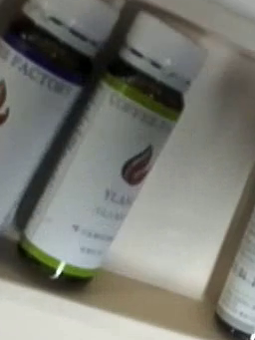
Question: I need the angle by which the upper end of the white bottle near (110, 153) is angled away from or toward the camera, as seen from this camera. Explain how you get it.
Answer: Ends: upper (173, 27); lower (48, 277)
Axis, lower to upper (right, down, forward): (0.45, -0.88, -0.17)
Result: 10 deg toward the camera.

